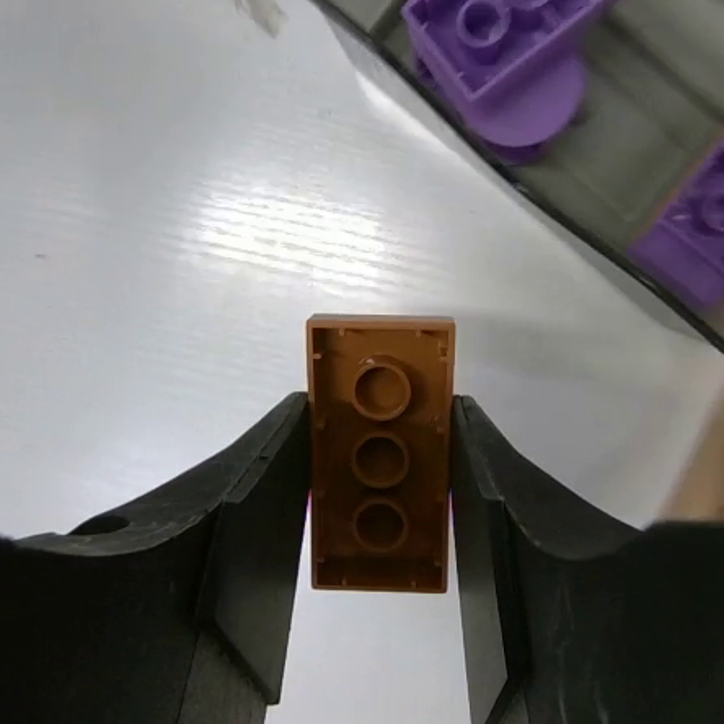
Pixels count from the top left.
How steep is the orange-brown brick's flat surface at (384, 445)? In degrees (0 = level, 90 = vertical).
2 degrees
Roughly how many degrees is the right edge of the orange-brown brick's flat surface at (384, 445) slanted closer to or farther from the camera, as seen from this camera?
closer by 5 degrees
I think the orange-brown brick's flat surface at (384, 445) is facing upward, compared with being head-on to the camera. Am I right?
no
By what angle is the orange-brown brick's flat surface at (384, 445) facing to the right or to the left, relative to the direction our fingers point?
left by 3 degrees
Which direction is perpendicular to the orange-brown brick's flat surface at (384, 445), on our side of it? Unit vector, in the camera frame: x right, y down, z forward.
(-0.11, 0.14, -0.98)
